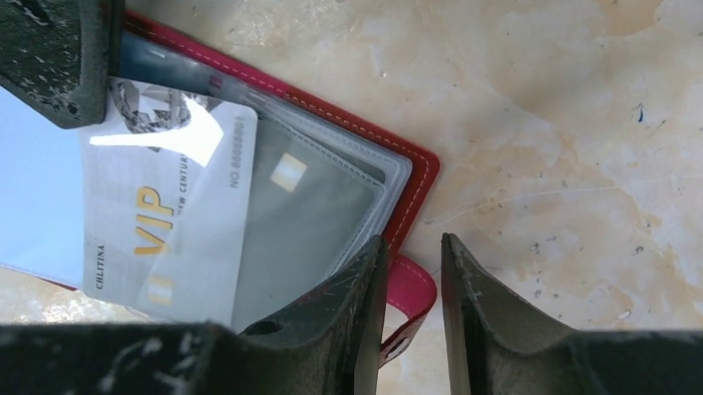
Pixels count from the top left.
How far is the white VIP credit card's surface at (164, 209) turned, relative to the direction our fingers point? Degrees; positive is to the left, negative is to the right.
1
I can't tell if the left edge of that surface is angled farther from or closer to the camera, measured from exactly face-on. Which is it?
farther from the camera
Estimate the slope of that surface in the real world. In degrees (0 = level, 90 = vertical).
3°
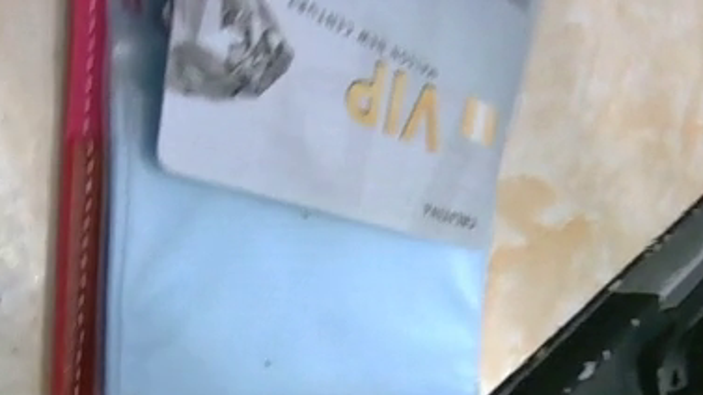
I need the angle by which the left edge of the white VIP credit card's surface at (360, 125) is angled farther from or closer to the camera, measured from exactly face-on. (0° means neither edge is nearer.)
closer to the camera by 43°
